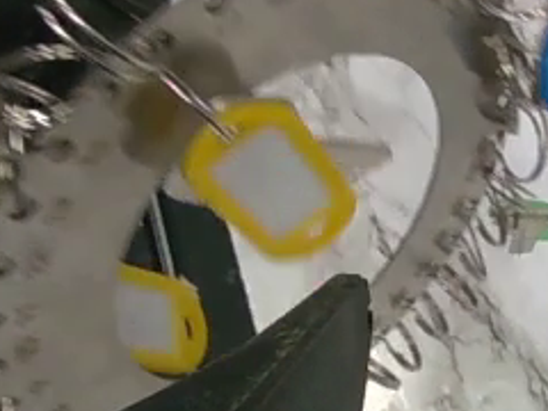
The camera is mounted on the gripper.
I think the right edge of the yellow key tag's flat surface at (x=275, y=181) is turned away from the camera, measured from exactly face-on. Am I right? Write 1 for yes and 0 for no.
1
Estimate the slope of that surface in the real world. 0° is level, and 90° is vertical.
67 degrees
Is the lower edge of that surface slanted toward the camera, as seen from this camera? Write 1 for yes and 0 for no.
0
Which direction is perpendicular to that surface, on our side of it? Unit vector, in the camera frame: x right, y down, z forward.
(0.24, 0.58, -0.78)
